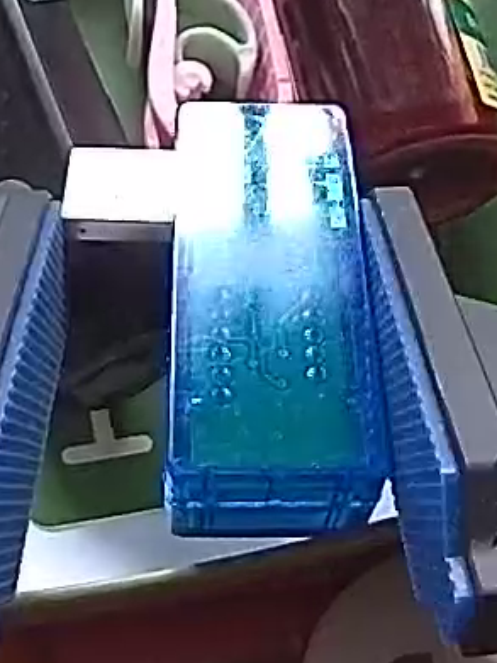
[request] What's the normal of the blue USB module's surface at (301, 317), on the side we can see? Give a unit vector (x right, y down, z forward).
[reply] (0.07, -0.47, -0.88)
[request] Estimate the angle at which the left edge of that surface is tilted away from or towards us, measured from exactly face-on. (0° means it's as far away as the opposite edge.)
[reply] 7° towards
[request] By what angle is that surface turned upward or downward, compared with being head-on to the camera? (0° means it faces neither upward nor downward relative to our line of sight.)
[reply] 29° up
